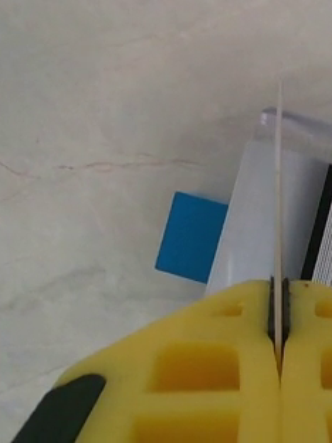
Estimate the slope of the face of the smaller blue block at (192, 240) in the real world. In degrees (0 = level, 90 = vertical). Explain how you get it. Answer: Normal (right, down, forward): (-0.35, 0.00, -0.94)
Up: (-0.31, 0.02, -0.95)
Result: 3 degrees.
